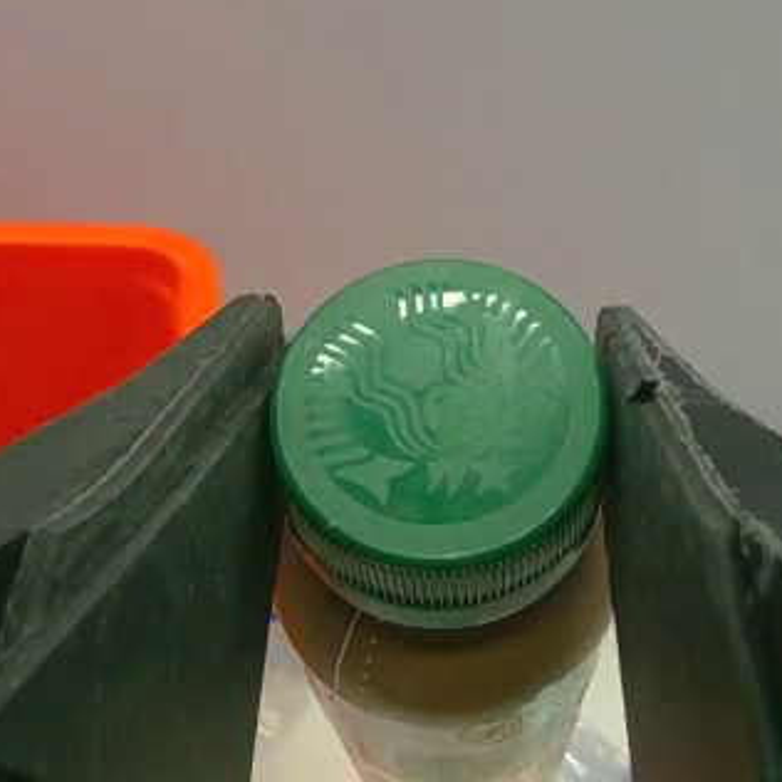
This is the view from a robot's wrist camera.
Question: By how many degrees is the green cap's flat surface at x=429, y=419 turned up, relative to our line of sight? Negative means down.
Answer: 28

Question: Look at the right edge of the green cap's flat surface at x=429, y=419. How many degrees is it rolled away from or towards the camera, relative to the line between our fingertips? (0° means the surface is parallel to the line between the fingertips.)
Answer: towards by 3°

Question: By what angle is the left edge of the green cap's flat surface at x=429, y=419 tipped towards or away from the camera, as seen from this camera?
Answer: away by 5°

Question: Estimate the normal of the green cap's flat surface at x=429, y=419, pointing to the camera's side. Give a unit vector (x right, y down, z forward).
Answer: (-0.11, -0.48, -0.87)

